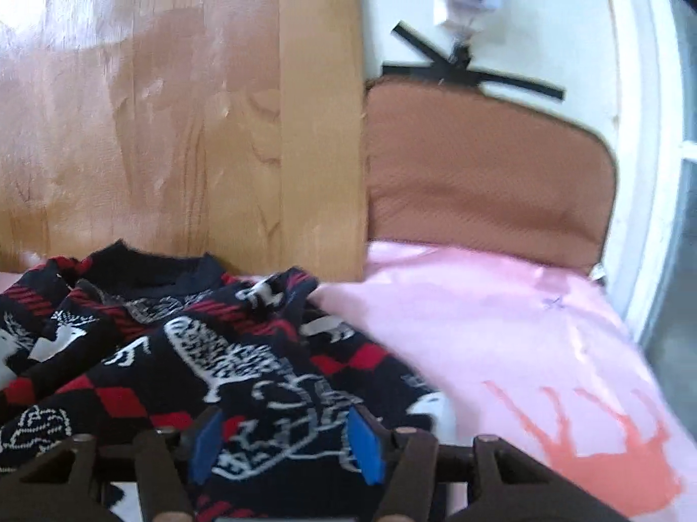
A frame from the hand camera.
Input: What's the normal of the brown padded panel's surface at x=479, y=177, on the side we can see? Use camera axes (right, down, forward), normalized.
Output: [0.02, 0.28, -0.96]
